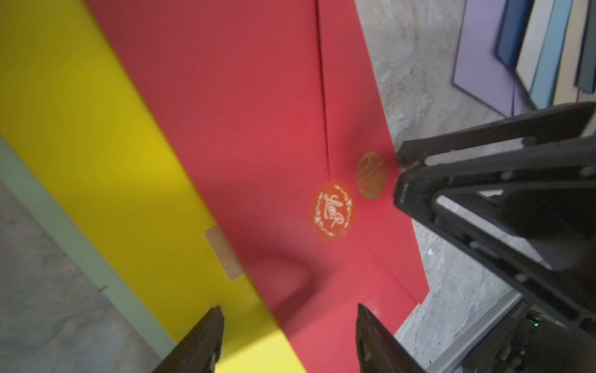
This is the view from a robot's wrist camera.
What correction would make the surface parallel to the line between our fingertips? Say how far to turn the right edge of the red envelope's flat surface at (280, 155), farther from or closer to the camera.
turn it closer to the camera by 24 deg

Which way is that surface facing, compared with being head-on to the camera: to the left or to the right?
to the right

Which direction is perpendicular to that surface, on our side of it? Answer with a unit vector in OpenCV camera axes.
(0.44, 0.12, -0.89)

